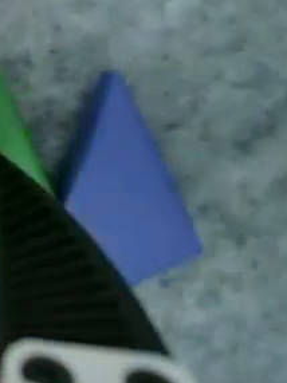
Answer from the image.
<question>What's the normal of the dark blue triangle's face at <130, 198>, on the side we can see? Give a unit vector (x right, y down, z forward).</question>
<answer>[0.37, 0.29, -0.88]</answer>
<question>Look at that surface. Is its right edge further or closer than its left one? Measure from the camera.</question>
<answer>further</answer>
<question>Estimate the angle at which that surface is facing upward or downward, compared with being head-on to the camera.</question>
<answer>19° down</answer>
